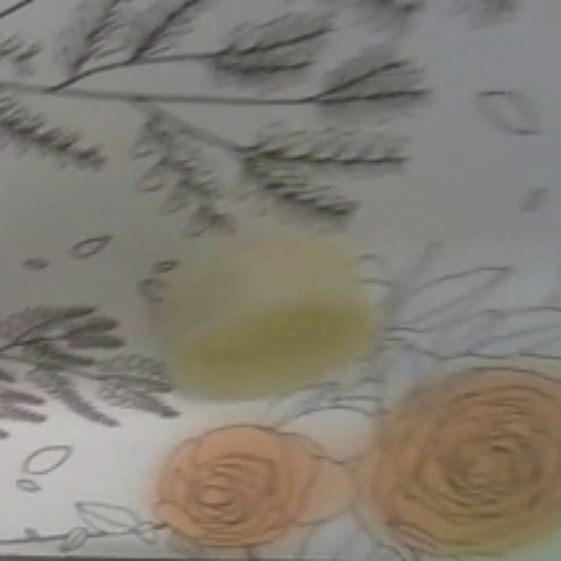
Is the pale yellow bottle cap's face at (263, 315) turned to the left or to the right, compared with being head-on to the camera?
right
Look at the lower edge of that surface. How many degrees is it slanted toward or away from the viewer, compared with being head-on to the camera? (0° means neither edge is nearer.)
23° away
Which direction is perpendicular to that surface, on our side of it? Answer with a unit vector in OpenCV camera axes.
x=0.25, y=0.35, z=-0.90
